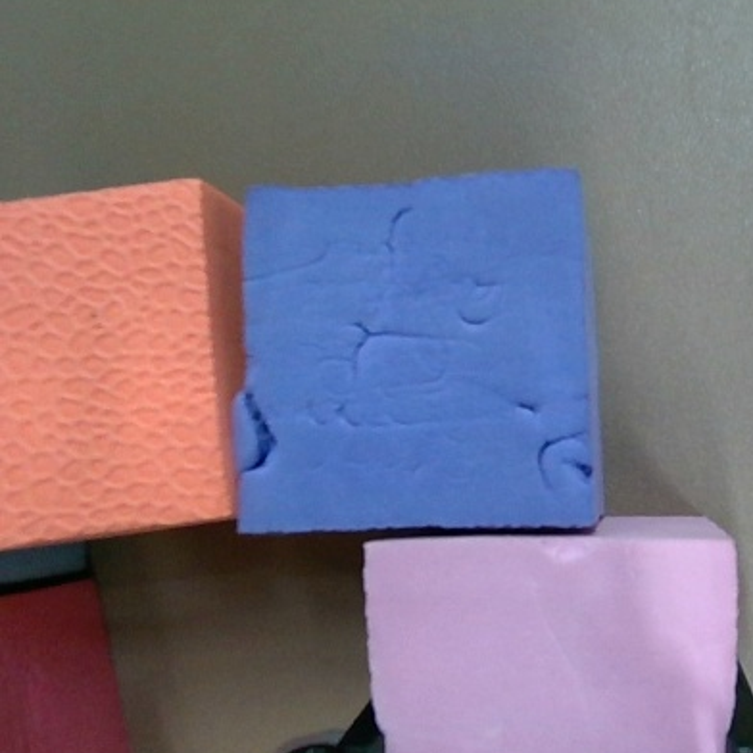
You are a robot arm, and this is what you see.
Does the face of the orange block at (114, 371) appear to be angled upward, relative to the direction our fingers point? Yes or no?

Yes.

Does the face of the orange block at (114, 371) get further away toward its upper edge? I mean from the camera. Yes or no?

Yes.

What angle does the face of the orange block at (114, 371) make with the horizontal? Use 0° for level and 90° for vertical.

1°.

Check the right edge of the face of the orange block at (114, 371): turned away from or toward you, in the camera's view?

Toward.

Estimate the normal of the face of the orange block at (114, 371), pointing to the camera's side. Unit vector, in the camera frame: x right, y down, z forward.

x=-0.32, y=-0.13, z=-0.94

